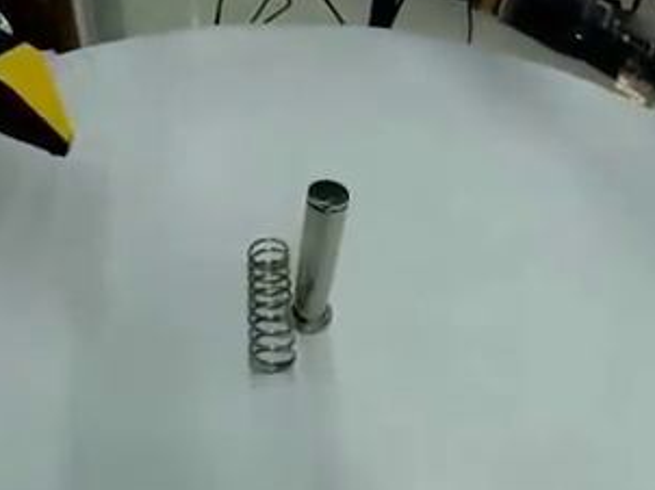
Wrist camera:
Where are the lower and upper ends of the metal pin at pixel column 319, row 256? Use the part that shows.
column 307, row 333 and column 329, row 180
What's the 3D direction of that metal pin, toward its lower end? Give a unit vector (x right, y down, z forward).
(-0.12, 0.70, 0.71)
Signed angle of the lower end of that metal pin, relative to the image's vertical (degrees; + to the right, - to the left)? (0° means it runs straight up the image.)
-8
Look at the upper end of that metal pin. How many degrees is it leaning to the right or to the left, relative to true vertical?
0 degrees.
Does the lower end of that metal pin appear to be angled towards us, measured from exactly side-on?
Nope.
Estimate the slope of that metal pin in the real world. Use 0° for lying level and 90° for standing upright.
88 degrees.
